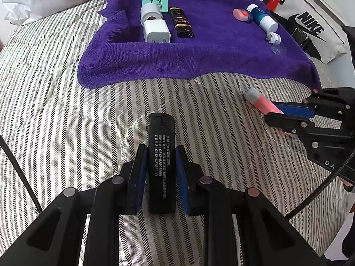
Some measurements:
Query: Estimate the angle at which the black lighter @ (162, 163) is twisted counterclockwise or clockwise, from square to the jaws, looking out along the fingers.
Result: 1 degree counterclockwise
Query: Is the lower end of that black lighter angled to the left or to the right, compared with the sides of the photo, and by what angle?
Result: 0 degrees
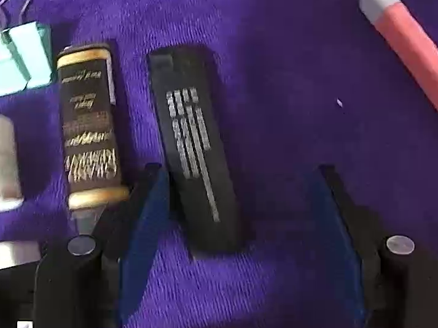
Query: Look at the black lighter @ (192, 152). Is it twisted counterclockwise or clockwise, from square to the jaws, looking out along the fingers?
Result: counterclockwise
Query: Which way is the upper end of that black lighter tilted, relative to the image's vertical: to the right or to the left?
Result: to the left
